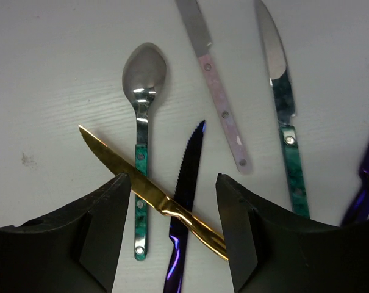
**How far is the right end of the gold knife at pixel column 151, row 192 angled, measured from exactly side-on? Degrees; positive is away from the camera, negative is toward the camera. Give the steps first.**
Ends: right column 230, row 256; left column 75, row 129
Axis, left to right (right, down, forward): x=0.78, y=0.63, z=0.01
Result: 1

